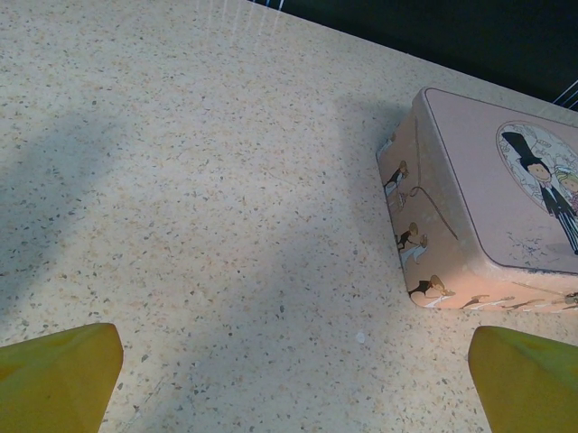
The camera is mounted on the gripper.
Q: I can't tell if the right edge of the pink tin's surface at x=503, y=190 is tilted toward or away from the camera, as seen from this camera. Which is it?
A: Away
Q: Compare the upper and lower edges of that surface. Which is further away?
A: Upper
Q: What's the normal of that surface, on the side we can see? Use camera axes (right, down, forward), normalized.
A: [0.30, -0.50, -0.81]
